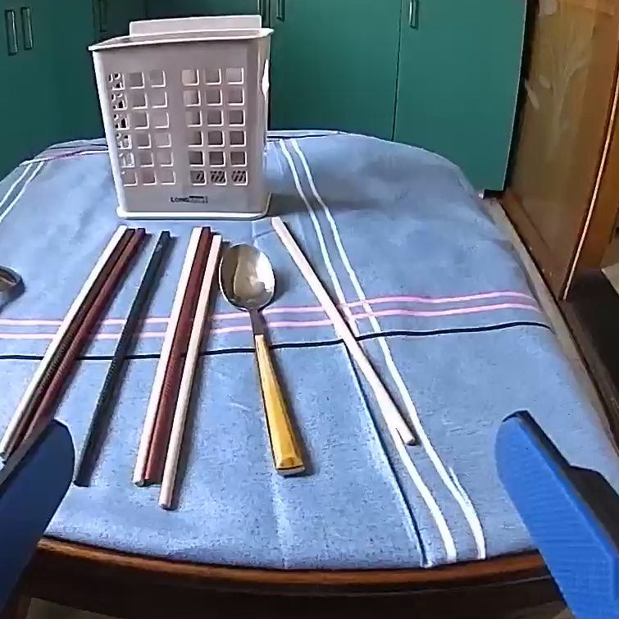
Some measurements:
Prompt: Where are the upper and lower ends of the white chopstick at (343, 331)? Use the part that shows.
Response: (274, 216) and (411, 445)

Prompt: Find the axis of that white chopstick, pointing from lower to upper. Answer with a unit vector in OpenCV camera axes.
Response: [-0.31, -0.58, 0.76]

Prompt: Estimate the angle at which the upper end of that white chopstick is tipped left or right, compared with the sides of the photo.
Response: Left by 31°

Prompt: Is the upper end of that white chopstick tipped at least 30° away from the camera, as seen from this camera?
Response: Yes

